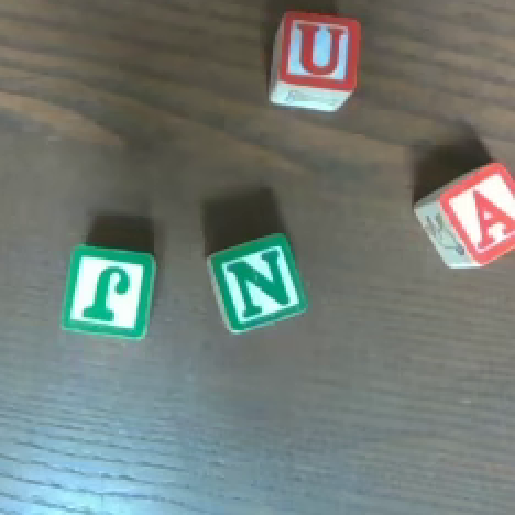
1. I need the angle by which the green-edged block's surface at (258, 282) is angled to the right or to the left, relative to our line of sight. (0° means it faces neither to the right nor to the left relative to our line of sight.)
7° right.
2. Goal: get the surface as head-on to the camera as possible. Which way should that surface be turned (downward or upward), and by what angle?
Turn it 2° down.
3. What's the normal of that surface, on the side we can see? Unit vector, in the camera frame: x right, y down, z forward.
(0.12, -0.06, -0.99)
